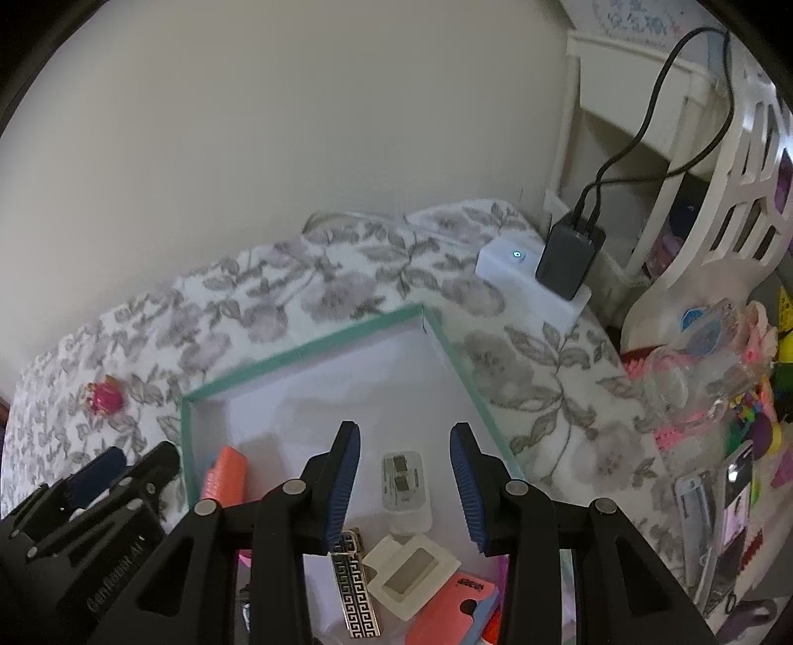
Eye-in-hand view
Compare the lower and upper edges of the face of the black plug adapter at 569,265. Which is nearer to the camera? The upper edge.
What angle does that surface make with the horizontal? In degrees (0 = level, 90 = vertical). 88 degrees.
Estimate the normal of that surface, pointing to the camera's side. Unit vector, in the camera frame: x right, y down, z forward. [-0.65, 0.61, -0.45]
